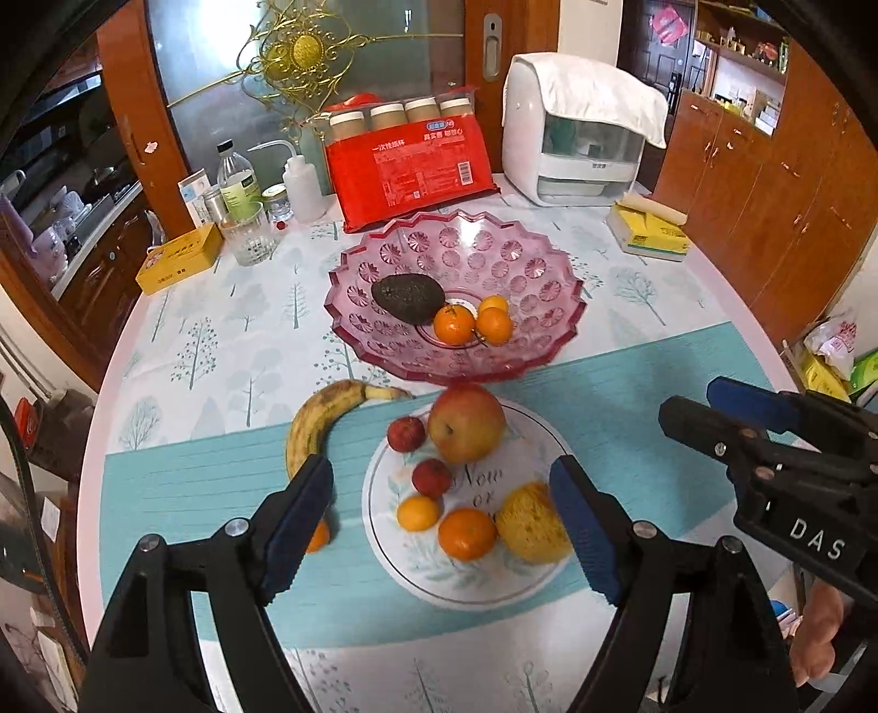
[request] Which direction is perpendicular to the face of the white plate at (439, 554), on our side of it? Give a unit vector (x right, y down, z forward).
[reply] x=-0.02, y=-0.59, z=-0.81
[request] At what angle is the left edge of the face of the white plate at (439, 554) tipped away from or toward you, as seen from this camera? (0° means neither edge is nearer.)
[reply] 1 deg away
